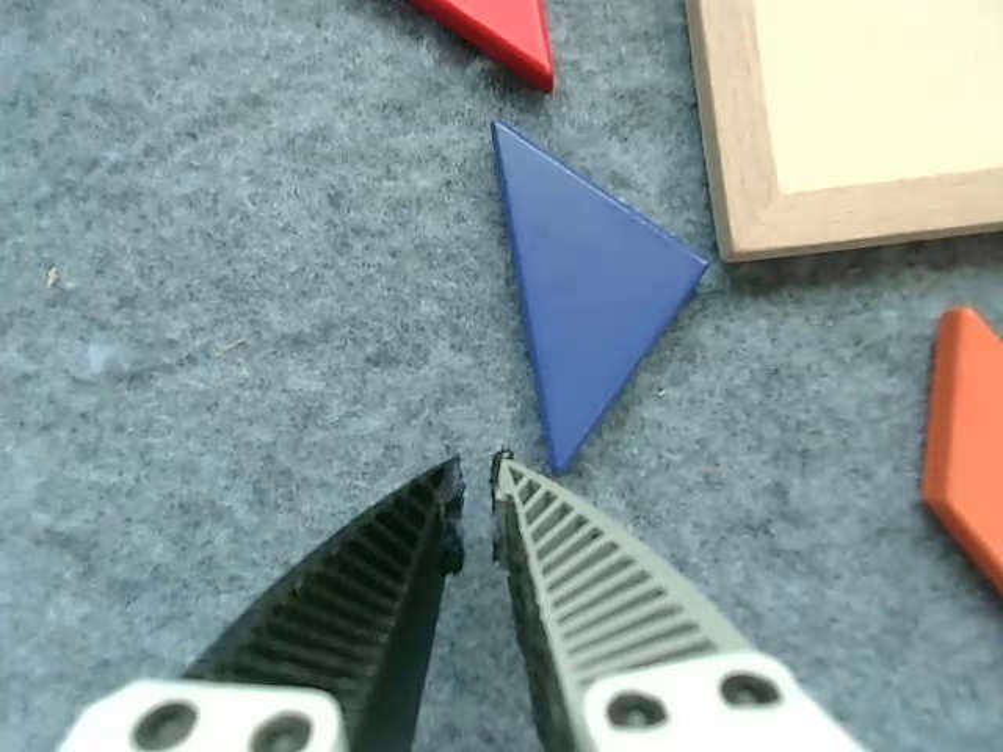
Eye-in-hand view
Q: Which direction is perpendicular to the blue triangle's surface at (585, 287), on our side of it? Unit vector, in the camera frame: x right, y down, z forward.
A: x=-0.06, y=-0.04, z=-1.00
